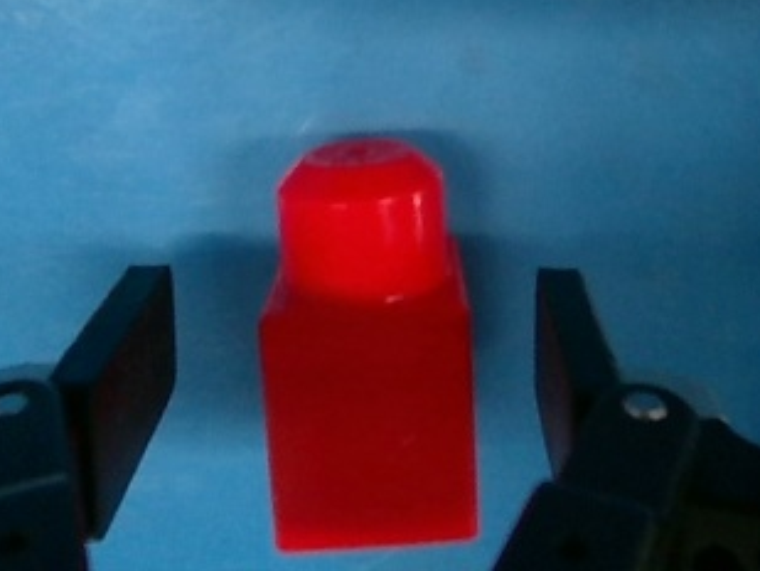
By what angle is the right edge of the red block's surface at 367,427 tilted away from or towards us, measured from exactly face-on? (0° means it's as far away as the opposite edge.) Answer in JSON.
{"direction": "towards", "degrees": 2}
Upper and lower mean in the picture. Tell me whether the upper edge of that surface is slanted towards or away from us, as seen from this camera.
Towards
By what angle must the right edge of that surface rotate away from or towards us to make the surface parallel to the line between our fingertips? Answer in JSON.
{"turn": "towards", "degrees": 1}
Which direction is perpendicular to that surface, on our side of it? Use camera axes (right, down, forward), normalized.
[-0.02, 0.37, -0.93]
